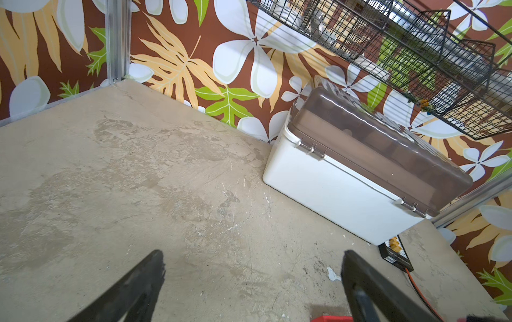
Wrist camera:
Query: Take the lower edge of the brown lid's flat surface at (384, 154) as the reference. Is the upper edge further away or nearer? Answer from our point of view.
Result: Nearer.
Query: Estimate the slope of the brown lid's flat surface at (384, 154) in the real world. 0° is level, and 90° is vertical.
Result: 86°.
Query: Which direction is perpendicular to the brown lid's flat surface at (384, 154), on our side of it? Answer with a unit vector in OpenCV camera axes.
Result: (-0.22, 0.44, -0.87)
